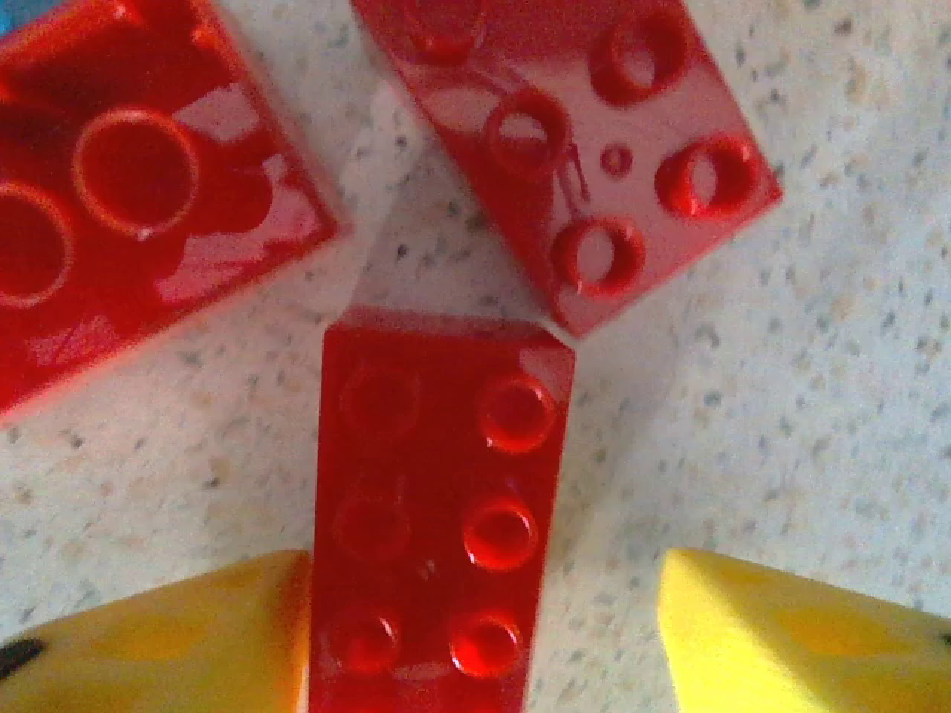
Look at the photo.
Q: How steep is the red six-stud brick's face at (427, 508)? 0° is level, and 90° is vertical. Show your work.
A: Normal (right, down, forward): (0.05, 0.21, -0.98)
Up: (0.08, 0.21, -0.97)
Result: 2°
